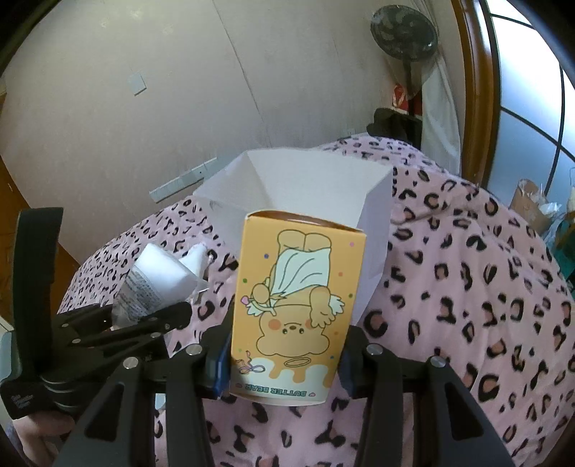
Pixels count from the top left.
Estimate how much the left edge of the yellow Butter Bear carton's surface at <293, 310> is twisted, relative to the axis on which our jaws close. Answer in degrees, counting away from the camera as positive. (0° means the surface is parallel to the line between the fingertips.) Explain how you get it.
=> Normal (right, down, forward): x=0.02, y=-0.02, z=-1.00
Line between the fingertips: x=1.00, y=0.00, z=0.02
Result: 0
